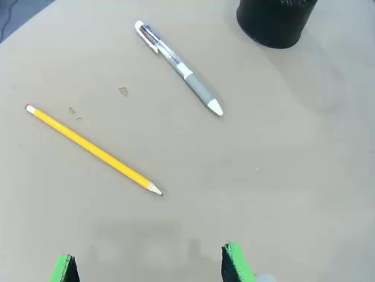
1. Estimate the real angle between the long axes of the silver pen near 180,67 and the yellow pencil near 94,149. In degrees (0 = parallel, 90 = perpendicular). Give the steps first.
Ends: upper 135,22; lower 221,115
Axis, lower to upper (right, down, forward): x=-0.60, y=-0.78, z=0.19
Other ends: right 162,194; left 25,105
Other axis, left to right: x=0.85, y=0.51, z=-0.12
Result: 21°
